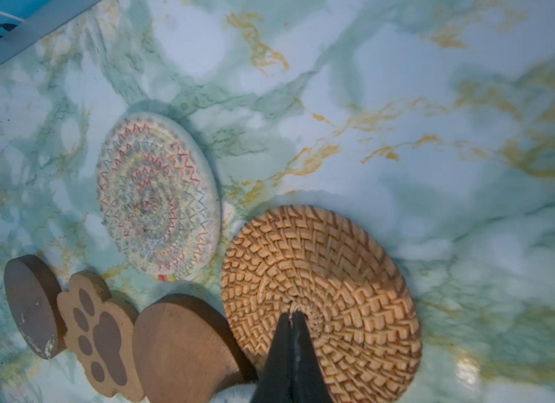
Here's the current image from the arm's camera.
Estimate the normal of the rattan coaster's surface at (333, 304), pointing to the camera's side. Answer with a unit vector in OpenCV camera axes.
(-0.40, 0.16, -0.90)
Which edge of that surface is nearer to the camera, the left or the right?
Right.
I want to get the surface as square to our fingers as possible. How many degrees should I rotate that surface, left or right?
Turn it right by 23°.
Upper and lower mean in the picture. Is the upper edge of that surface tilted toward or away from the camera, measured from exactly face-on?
Toward.
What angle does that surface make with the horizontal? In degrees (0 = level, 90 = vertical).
1°.
